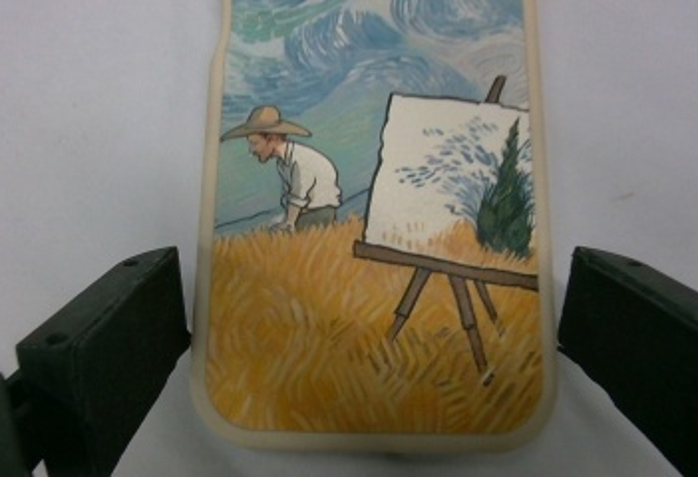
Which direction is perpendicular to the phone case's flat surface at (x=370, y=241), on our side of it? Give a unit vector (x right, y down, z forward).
x=0.05, y=-0.15, z=-0.99
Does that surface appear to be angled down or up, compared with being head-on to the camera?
up
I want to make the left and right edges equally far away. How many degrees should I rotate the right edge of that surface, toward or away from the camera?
turn it 5° toward the camera
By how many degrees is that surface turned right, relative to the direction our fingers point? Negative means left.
0
